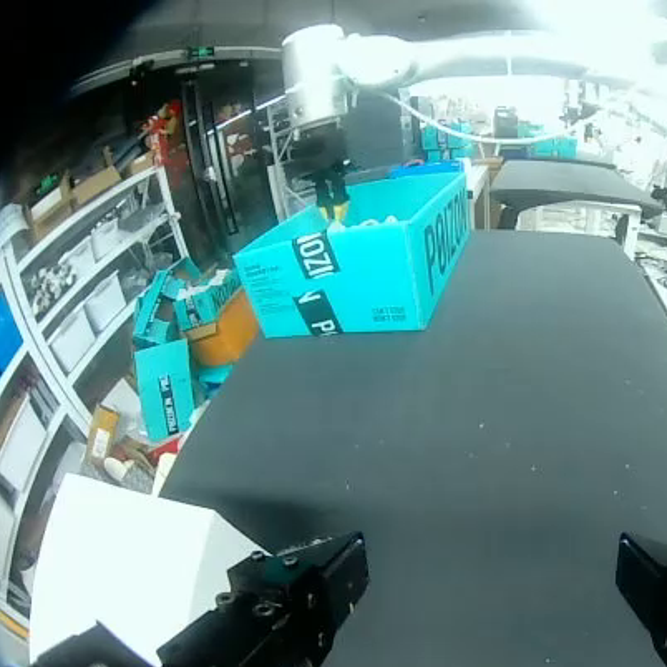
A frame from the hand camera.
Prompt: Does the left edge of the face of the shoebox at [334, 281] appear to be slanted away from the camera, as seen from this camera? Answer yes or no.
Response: Yes

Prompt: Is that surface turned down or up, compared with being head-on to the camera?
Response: Down

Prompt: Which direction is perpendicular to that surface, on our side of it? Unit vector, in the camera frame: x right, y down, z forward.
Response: [-0.39, 0.58, -0.71]

